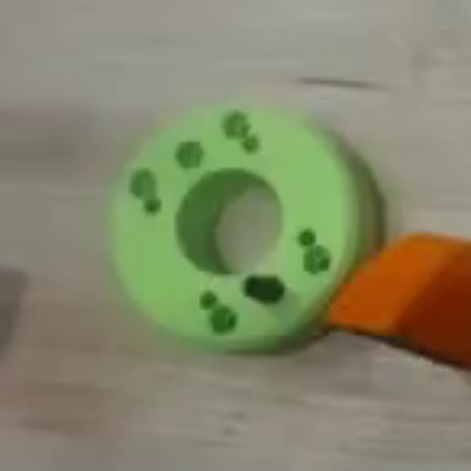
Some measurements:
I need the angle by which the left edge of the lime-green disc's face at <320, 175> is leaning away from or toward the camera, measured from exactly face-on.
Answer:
away from the camera by 27 degrees
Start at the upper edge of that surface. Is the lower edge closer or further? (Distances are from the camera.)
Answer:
closer
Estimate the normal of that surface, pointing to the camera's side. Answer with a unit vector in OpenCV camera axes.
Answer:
x=-0.50, y=-0.23, z=-0.84
